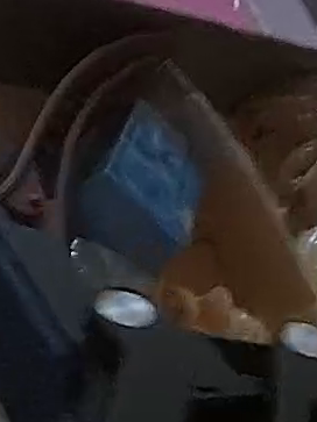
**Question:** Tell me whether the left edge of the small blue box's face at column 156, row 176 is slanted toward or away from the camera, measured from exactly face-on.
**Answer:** Toward.

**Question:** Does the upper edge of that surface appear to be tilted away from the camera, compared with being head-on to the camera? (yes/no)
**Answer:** Yes.

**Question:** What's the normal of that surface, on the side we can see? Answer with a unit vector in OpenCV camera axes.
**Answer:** [0.69, -0.54, -0.49]

